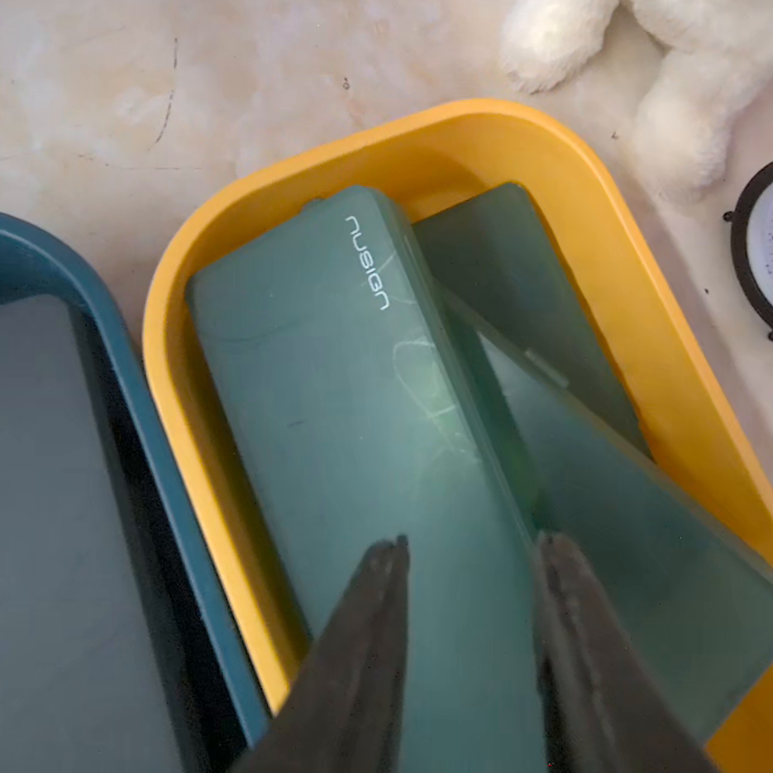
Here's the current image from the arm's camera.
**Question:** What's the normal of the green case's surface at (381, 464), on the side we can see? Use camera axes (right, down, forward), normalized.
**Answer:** (-0.07, 0.08, -0.99)

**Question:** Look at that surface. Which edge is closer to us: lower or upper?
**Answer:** Upper.

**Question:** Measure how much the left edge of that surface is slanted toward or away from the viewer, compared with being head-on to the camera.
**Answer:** 4° away.

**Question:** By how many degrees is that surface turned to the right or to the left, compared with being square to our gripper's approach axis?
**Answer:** 5° right.

